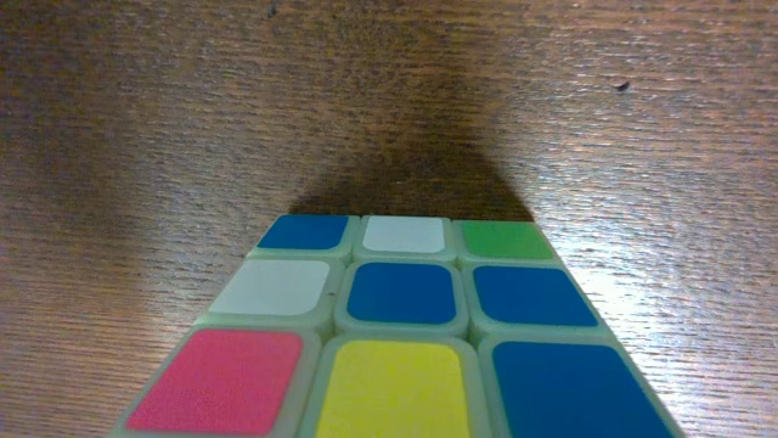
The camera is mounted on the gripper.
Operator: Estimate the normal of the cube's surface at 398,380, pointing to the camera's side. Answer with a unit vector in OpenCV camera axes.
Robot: x=-0.01, y=-0.87, z=-0.49
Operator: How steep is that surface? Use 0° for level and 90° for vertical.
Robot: 84°.
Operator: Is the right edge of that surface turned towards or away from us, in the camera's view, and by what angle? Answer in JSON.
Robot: {"direction": "away", "degrees": 1}
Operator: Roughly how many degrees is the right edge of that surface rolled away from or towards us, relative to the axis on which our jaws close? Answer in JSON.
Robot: {"direction": "towards", "degrees": 1}
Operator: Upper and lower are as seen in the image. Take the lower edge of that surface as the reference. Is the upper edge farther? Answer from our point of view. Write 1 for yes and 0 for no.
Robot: 1
